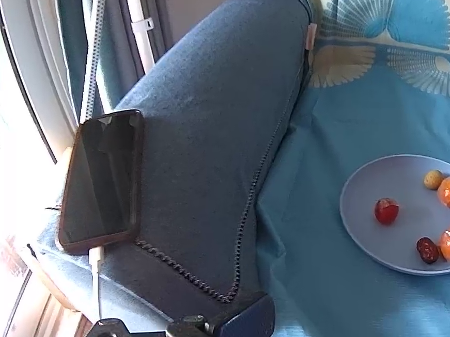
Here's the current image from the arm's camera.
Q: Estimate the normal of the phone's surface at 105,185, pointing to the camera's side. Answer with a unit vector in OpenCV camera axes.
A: (-0.06, -0.71, -0.70)
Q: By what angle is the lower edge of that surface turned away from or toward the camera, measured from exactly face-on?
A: Toward the camera by 45 deg.
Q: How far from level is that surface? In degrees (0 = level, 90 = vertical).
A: 10 deg.
